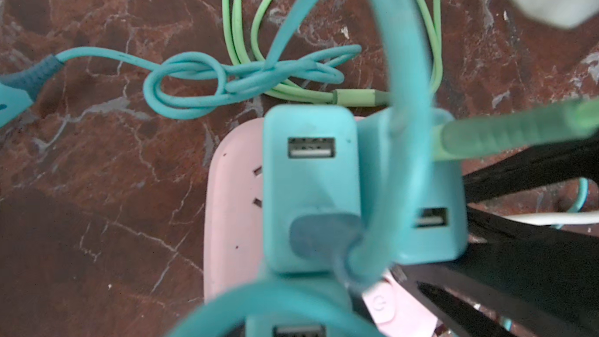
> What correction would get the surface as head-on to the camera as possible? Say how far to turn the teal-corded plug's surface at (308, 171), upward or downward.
Turn it 4° down.
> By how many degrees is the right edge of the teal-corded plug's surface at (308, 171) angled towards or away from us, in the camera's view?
8° away.
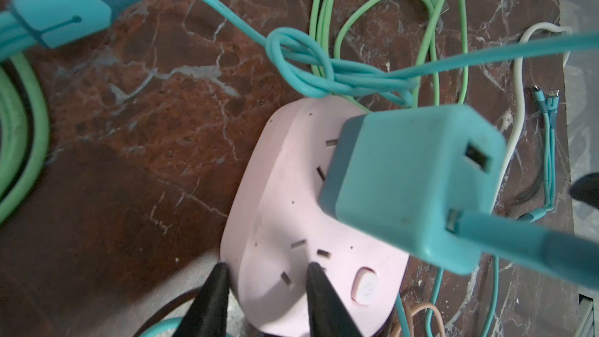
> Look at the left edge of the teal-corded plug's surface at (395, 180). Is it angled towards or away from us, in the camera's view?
Away.
